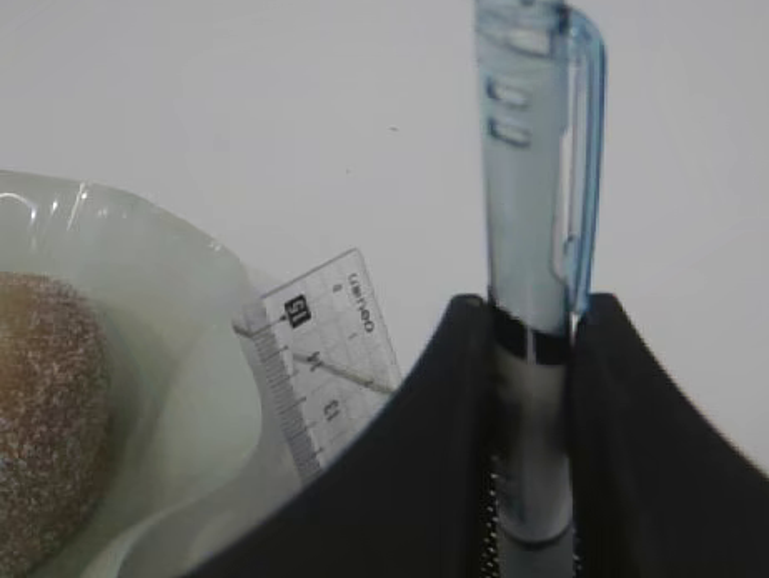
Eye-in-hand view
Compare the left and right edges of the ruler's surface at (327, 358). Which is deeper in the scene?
the right edge
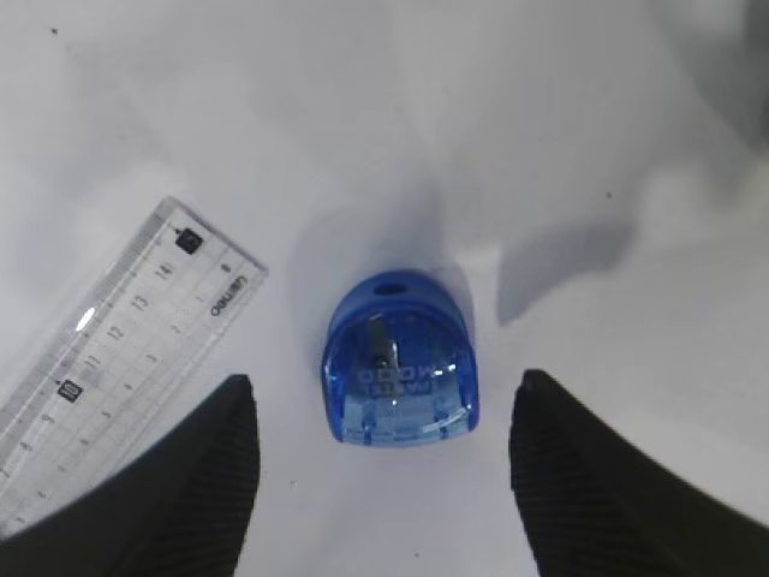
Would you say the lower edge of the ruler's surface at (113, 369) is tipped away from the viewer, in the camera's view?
yes
